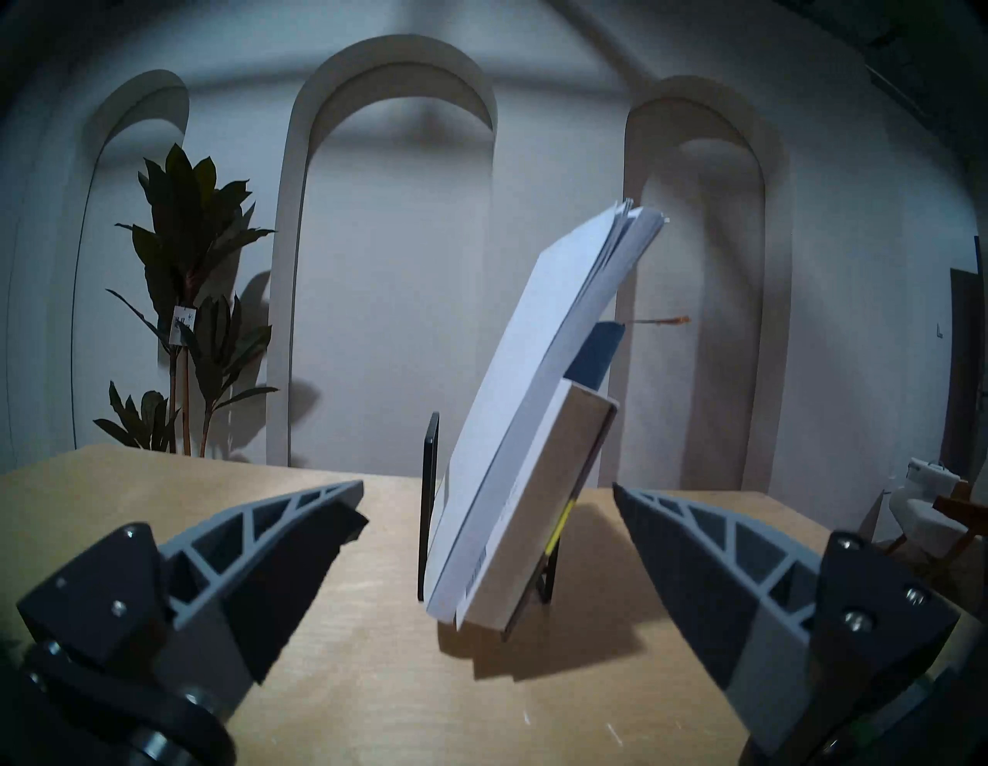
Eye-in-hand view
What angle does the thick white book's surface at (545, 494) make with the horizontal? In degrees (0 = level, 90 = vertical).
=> 89°
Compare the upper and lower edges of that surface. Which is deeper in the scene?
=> Lower
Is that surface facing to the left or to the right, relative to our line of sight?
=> Right
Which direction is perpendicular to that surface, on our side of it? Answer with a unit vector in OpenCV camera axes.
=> x=0.14, y=0.13, z=-0.98
